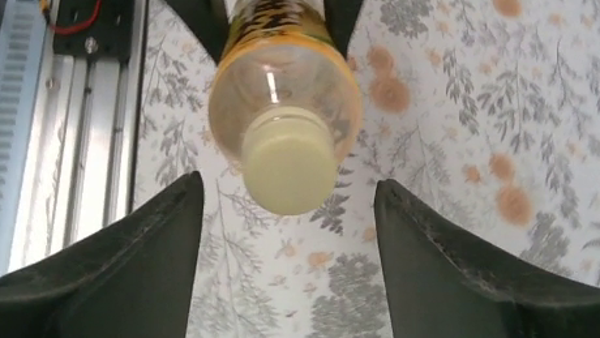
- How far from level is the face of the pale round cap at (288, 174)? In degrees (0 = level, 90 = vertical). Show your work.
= Normal (right, down, forward): [0.05, 0.43, -0.90]
Up: [0.22, -0.31, -0.93]
Result: 45°.
